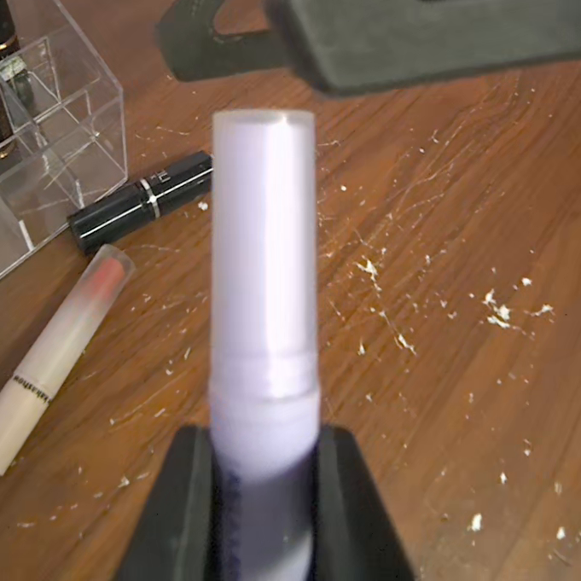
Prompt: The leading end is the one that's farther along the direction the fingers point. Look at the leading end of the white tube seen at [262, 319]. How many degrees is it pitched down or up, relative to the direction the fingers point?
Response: up by 54 deg

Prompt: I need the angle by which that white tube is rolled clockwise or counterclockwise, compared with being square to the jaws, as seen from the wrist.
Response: 0 deg

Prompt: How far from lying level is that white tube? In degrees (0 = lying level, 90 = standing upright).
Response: 26 deg

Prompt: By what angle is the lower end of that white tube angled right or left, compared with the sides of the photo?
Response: 0 deg

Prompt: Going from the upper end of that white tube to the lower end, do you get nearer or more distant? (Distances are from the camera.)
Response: more distant

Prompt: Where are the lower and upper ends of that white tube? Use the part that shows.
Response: [265, 580] and [261, 110]

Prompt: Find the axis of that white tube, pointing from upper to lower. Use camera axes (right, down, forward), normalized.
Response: [0.01, 0.99, 0.12]

